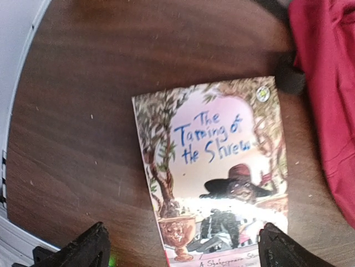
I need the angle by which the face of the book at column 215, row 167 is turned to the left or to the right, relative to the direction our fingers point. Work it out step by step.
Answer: Normal (right, down, forward): (-0.07, 0.02, -1.00)
Fingers: (0.03, -0.38, 0.92)
Result: Left by 2°
